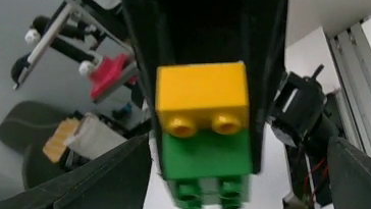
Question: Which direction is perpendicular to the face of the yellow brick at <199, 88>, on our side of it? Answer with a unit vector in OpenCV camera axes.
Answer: x=-0.14, y=-0.55, z=-0.82

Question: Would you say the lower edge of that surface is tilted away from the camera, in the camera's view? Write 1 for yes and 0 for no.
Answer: 0

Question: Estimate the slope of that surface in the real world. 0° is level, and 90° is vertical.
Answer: 41°

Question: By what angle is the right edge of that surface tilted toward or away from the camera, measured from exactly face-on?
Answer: 8° toward the camera

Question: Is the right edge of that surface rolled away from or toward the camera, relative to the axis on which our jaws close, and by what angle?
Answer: 0°

